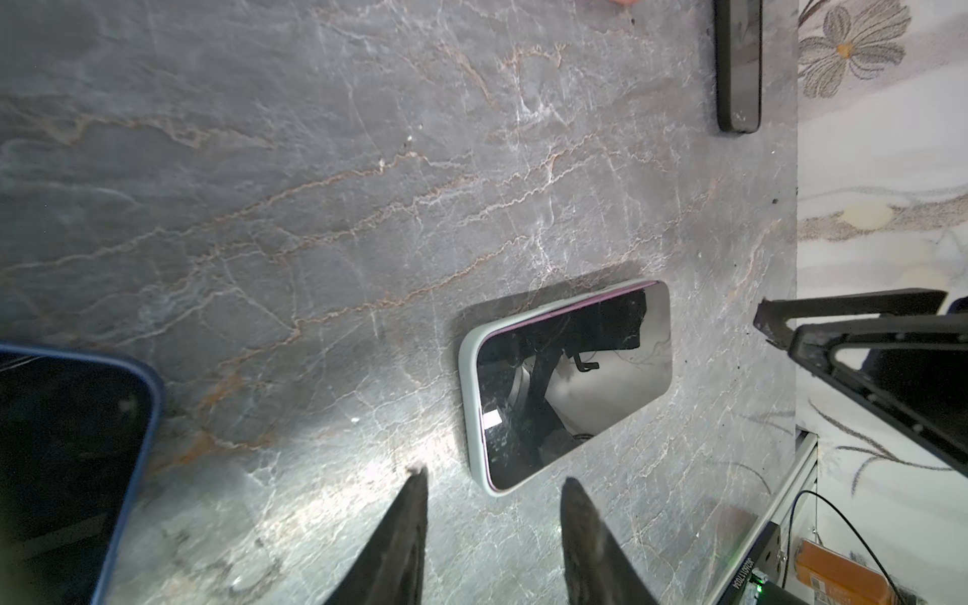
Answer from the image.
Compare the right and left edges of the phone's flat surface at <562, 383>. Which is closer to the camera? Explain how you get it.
Normal (right, down, forward): x=0.56, y=0.08, z=-0.82
Result: The left edge
